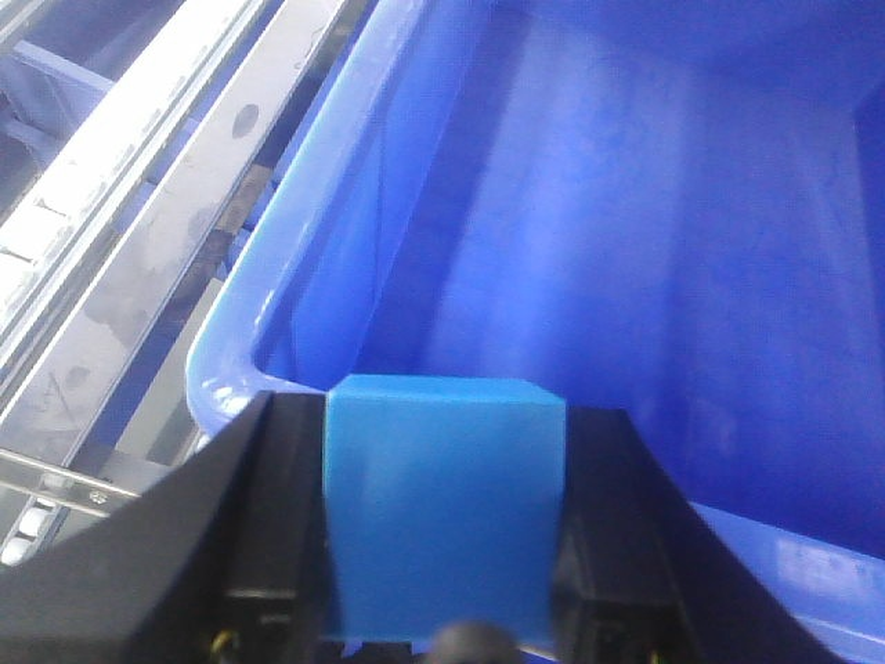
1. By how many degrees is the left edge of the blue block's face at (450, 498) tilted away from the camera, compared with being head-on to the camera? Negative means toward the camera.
-5
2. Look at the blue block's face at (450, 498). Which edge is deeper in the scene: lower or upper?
the lower edge
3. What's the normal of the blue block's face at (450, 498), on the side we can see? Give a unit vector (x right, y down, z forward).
[0.08, 0.09, -0.99]
